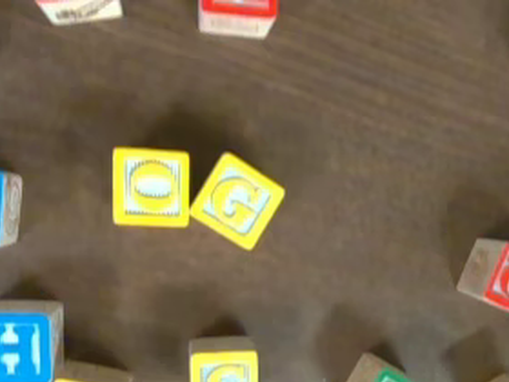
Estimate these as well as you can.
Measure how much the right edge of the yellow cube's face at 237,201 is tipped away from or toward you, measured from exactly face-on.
4° away

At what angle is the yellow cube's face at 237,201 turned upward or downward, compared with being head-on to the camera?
0°

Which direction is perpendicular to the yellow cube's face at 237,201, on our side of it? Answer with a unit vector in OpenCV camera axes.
[0.10, -0.01, -0.99]

